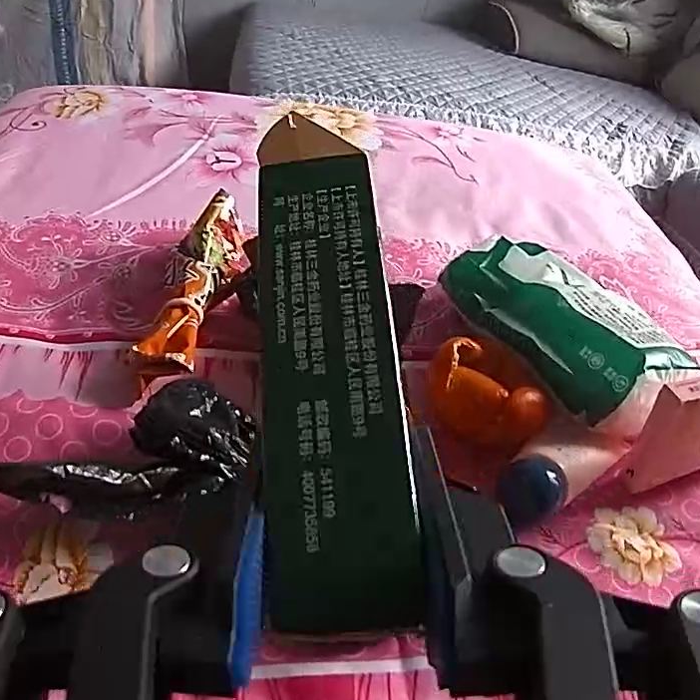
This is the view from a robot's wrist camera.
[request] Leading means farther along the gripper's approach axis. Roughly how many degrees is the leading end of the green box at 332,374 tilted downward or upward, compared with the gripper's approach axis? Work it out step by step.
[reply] Ends: upper 317,112; lower 349,633
Axis, lower to upper (right, down, forward): [-0.07, -0.90, 0.43]
Fingers: [-0.02, -0.36, 0.93]
Result: 44 degrees up
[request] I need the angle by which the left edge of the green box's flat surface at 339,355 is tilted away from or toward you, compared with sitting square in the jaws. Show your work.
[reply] Normal (right, down, forward): [-0.07, -0.43, -0.90]
Line between the fingertips: [1.00, 0.00, 0.02]
Result: 5 degrees away
